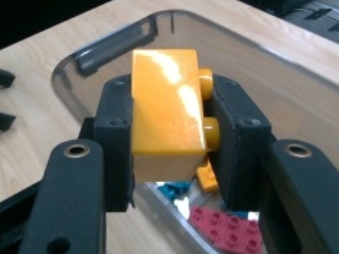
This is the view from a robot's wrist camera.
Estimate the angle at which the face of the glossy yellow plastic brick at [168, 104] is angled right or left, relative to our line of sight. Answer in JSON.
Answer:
{"direction": "right", "degrees": 2}
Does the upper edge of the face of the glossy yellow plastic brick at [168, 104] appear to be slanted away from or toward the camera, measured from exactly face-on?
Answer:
Away
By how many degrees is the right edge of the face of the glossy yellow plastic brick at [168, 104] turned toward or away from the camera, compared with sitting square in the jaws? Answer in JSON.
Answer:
{"direction": "toward", "degrees": 2}
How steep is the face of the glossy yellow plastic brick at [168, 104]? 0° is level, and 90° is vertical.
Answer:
13°
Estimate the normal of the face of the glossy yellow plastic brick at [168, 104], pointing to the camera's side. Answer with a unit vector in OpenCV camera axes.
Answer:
[0.04, -0.45, -0.89]
